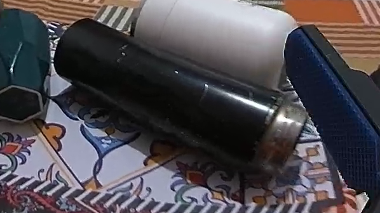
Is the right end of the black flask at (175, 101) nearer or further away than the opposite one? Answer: Nearer
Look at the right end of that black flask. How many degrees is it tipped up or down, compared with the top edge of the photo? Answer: Down by 25°
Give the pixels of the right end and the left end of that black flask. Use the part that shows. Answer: (295, 150) and (58, 41)
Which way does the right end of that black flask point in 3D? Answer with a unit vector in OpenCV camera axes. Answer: (0.85, 0.41, -0.34)
